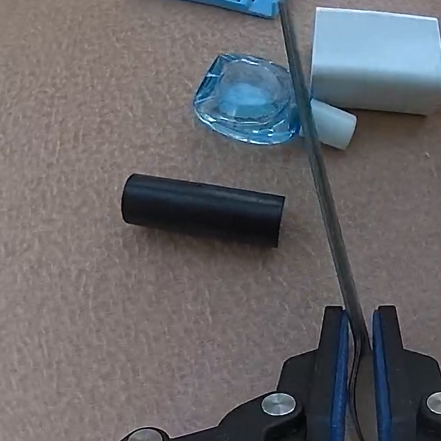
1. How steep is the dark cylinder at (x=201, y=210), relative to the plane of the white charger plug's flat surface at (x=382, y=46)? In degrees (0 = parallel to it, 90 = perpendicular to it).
3°
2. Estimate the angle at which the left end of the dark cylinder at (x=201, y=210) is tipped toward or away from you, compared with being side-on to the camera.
13° away
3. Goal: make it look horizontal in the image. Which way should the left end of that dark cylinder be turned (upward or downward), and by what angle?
turn it 9° down
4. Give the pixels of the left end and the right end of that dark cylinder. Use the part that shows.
(x=121, y=197) and (x=281, y=223)
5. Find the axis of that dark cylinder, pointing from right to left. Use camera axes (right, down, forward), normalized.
[-0.97, -0.15, 0.17]
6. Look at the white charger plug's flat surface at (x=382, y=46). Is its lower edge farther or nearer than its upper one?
nearer
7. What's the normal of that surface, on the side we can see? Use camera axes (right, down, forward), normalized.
[-0.17, -0.27, -0.95]
